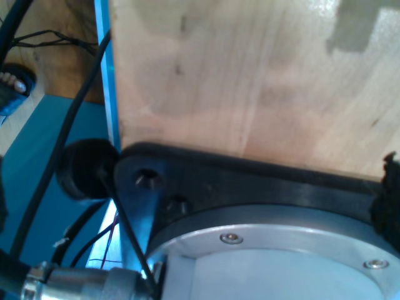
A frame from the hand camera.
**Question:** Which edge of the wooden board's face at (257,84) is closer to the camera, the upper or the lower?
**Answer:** Upper.

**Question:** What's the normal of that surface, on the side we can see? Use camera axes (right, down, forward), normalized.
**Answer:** [-0.13, 0.70, -0.70]

